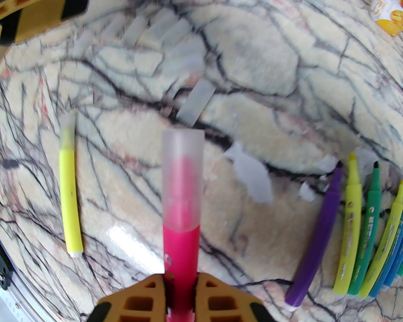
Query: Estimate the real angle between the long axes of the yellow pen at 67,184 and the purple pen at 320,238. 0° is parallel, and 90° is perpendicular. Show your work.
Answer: Ends: lower 76,257; upper 68,110
Axis, upper to lower (right, down, forward): x=0.16, y=0.97, z=-0.20
Other ends: upper 340,161; lower 286,310
Other axis, lower to upper: x=0.31, y=-0.94, z=0.13
Result: 28°
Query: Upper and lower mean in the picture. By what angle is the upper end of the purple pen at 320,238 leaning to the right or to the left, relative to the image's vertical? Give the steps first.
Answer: Ends: upper 340,161; lower 286,310
Result: To the right by 20°
